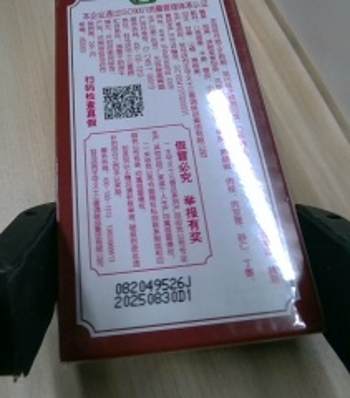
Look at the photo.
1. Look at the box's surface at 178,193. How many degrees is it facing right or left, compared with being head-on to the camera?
Right by 4 degrees
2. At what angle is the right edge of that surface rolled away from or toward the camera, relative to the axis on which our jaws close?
Toward the camera by 3 degrees
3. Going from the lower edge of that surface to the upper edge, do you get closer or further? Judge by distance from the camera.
Further
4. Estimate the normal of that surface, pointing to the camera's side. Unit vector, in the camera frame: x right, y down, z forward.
[0.05, -0.32, -0.94]
